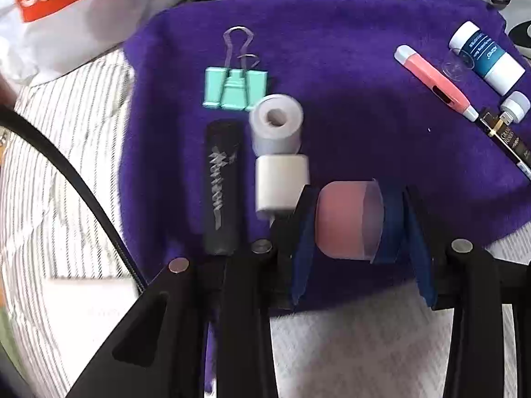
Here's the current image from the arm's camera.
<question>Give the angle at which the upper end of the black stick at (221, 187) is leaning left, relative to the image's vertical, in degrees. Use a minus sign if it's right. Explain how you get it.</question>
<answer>Ends: upper (224, 119); lower (223, 255)
Result: -1</answer>
